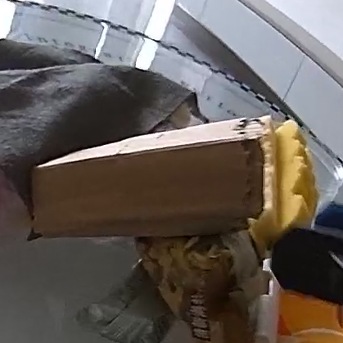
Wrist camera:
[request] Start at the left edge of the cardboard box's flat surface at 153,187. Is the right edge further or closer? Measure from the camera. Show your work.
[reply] Normal (right, down, forward): [-0.41, 0.01, -0.91]
Result: closer
